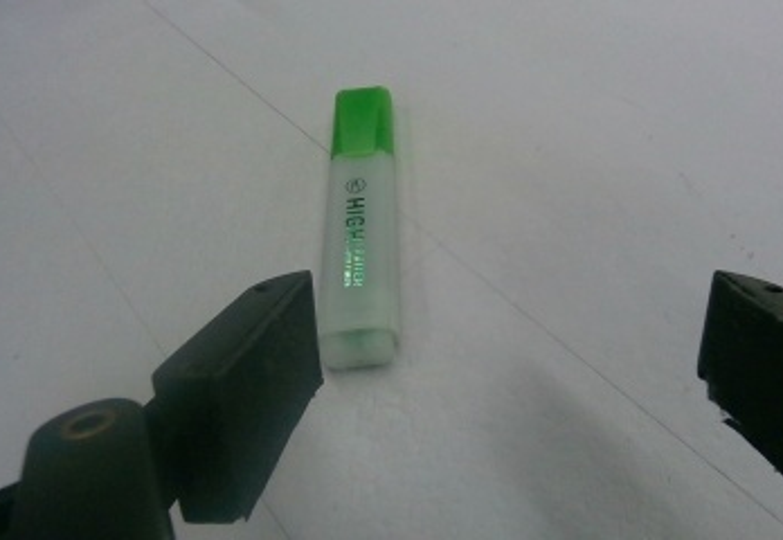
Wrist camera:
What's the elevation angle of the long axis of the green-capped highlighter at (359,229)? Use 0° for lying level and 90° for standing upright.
0°

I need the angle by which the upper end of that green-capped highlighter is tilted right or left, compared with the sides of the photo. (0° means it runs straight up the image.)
1° right

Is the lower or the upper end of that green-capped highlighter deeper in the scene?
upper

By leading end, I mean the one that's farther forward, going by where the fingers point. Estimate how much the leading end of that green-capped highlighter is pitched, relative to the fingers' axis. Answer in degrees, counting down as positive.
-40

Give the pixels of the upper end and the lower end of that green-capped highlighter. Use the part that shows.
(361,86) and (358,367)

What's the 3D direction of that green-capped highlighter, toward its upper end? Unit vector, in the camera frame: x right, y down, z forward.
x=-0.03, y=-0.84, z=0.54

